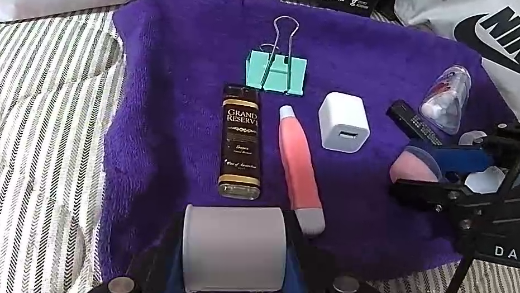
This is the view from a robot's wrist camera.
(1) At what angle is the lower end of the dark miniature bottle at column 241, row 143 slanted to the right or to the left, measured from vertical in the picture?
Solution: left by 1°
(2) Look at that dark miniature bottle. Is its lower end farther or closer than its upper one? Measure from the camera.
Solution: closer
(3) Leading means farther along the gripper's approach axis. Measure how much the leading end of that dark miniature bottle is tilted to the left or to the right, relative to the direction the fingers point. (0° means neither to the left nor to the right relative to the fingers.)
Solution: right by 2°
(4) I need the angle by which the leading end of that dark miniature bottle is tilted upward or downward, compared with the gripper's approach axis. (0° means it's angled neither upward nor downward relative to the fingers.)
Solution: up by 37°
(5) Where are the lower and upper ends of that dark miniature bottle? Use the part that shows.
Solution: column 240, row 200 and column 241, row 86
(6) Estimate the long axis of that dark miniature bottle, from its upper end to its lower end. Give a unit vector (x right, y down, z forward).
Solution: x=0.02, y=0.81, z=-0.58
